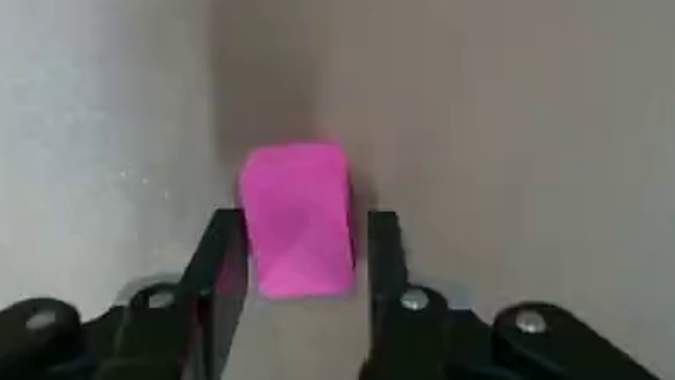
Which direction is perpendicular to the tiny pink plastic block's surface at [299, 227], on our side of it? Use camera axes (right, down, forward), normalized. x=-0.04, y=0.37, z=-0.93
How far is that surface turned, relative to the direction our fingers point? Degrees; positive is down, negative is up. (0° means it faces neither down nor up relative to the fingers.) 1
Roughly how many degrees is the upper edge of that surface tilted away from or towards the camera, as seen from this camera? 25° towards the camera
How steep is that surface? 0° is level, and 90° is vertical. 4°
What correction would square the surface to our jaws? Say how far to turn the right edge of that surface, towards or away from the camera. Turn it 1° away from the camera
